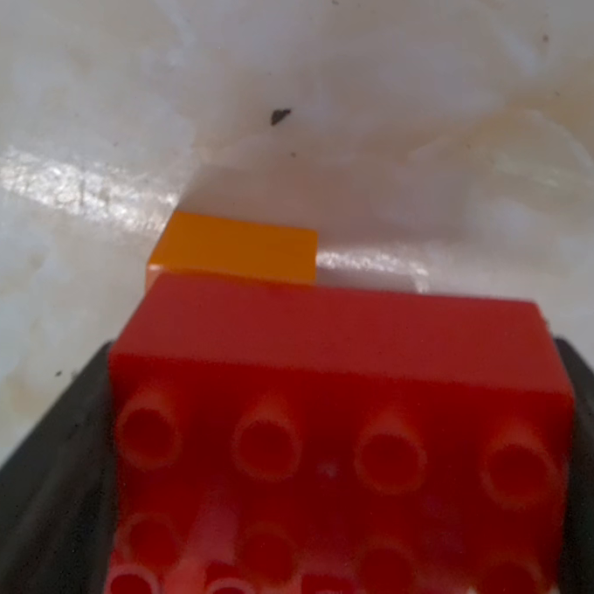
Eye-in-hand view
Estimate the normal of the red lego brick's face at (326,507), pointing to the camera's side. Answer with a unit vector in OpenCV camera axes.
[-0.11, 0.39, -0.91]
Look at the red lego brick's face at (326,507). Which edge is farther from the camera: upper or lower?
The lower edge.
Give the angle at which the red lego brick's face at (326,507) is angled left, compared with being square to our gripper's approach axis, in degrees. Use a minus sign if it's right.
3
